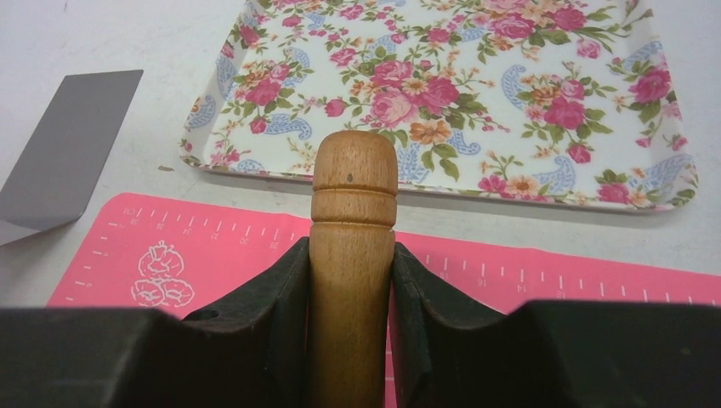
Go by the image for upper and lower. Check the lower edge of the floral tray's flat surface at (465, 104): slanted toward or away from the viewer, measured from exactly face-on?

Toward

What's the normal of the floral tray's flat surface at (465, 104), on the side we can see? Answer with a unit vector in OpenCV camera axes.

x=-0.11, y=-0.46, z=-0.88

